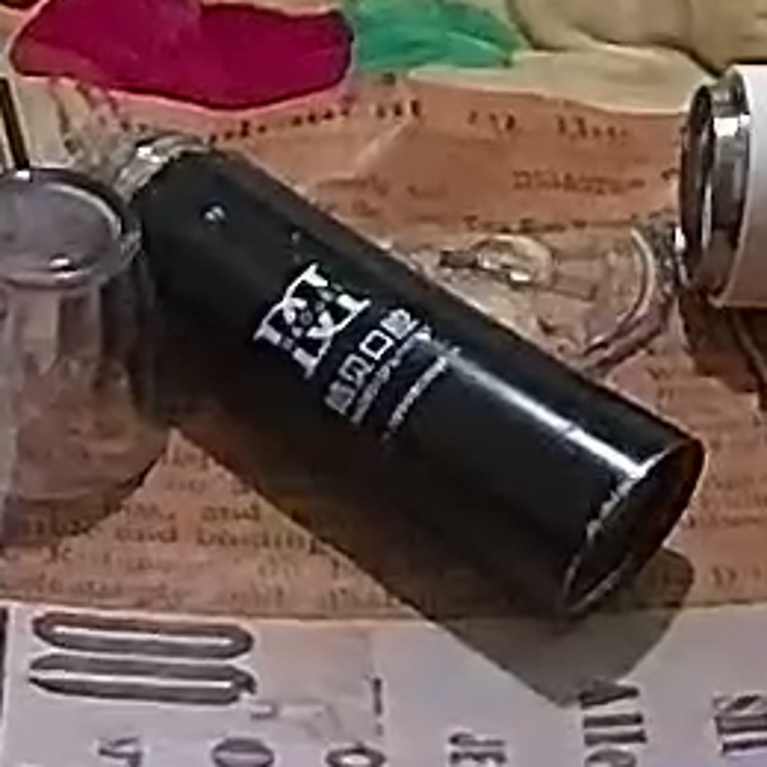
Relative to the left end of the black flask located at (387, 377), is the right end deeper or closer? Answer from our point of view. closer
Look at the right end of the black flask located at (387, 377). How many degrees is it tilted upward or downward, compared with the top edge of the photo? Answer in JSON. {"direction": "down", "degrees": 38}
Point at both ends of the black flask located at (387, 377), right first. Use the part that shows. (644, 568) and (137, 172)
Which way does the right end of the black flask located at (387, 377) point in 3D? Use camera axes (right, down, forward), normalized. x=0.69, y=0.59, z=-0.42
